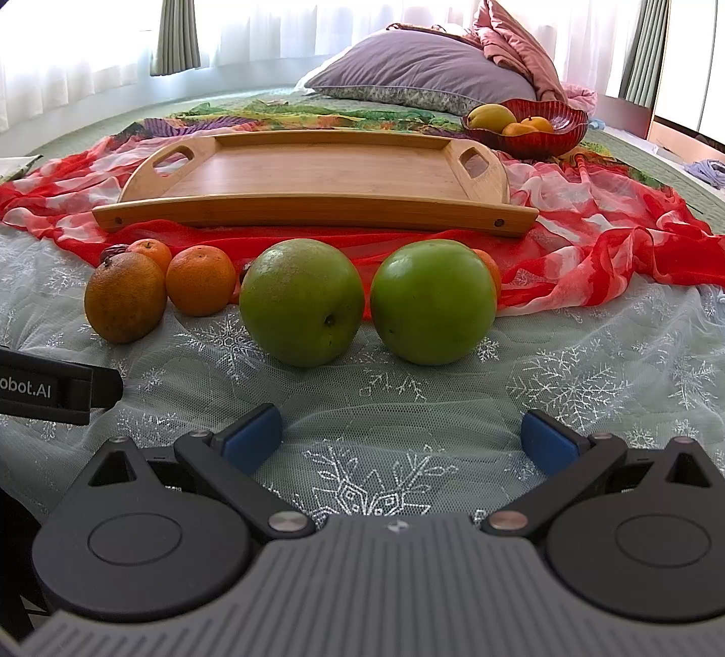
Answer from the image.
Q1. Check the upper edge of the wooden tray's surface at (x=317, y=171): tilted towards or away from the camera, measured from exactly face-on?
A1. Away

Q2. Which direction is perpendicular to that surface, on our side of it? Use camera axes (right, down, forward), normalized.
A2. [0.02, -0.77, -0.64]

